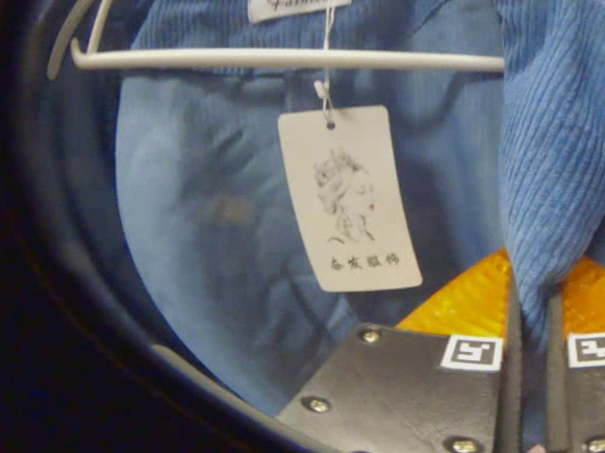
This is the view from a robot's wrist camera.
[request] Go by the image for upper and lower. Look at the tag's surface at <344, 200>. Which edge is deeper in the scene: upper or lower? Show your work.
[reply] Normal (right, down, forward): x=-0.25, y=0.28, z=-0.93
Result: The lower edge
